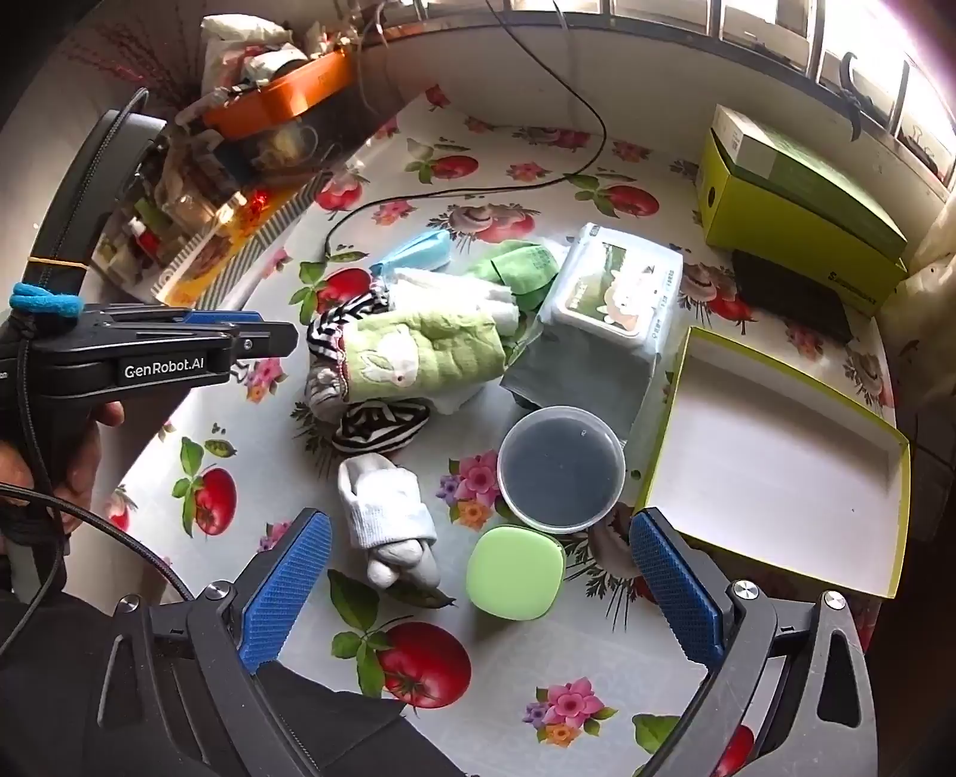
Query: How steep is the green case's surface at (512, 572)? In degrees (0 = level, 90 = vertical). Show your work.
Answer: Normal (right, down, forward): (-0.15, -0.45, -0.88)
Up: (-0.15, -0.45, -0.88)
Result: 0°
